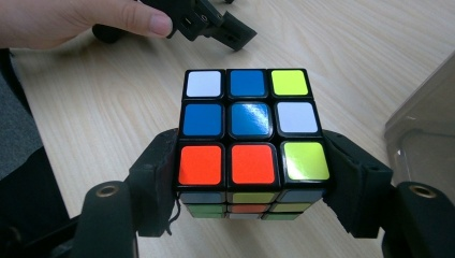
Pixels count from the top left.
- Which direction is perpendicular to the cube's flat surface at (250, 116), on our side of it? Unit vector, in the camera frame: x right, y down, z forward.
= [-0.01, -0.50, -0.86]
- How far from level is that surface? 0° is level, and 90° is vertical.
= 4°
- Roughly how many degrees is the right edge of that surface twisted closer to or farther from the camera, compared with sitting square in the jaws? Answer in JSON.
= {"direction": "closer", "degrees": 1}
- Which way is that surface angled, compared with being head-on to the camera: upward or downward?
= up
